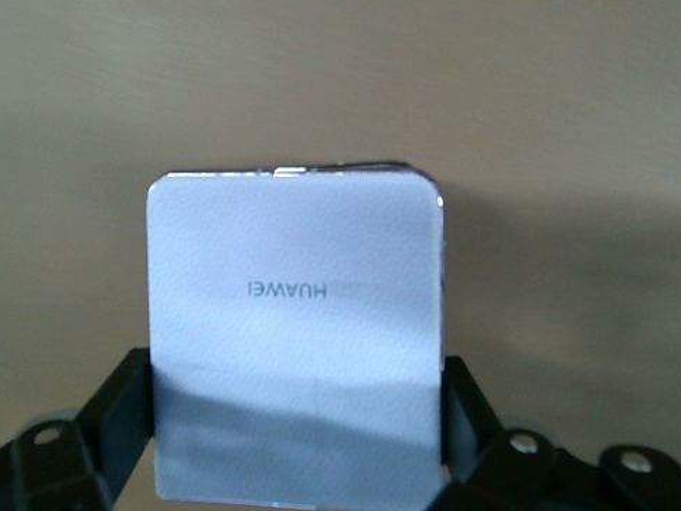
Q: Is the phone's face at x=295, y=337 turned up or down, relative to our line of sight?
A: Down.
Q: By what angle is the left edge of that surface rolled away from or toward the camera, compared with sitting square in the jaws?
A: 9 degrees away.
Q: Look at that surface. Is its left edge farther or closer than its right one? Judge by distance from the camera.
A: Farther.
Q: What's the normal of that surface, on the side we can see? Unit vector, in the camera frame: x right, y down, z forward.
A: (-0.15, 0.21, -0.97)
